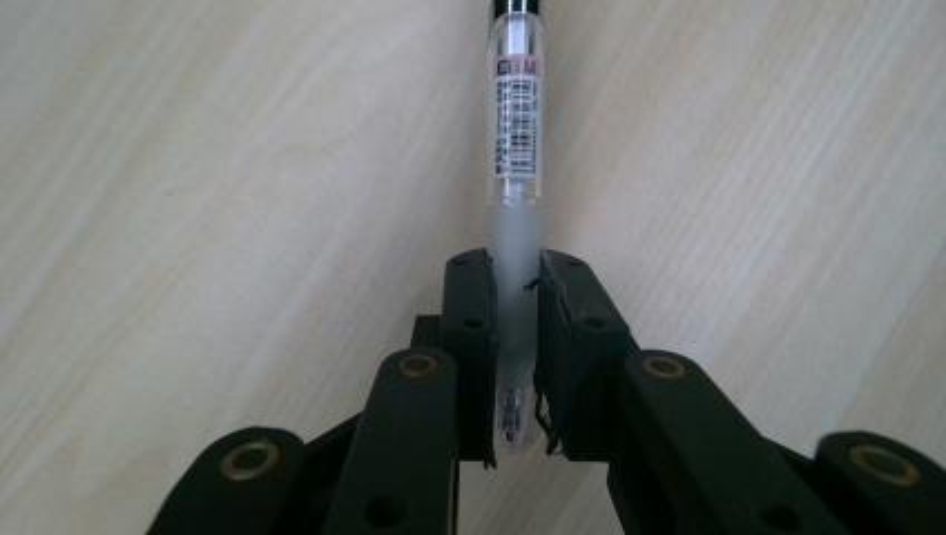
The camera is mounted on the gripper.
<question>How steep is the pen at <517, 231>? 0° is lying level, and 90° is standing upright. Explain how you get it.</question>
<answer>Ends: lower <517, 449>; upper <516, 0>
Axis, upper to lower (right, down, forward): (0.01, 1.00, 0.08)
Up: (-0.09, -0.09, -0.99)
Result: 10°.</answer>
